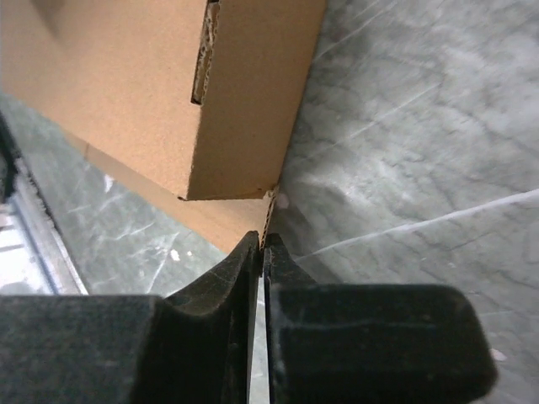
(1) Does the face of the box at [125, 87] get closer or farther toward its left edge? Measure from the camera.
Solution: farther
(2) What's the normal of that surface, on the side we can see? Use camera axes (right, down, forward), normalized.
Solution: [-0.59, 0.12, -0.80]
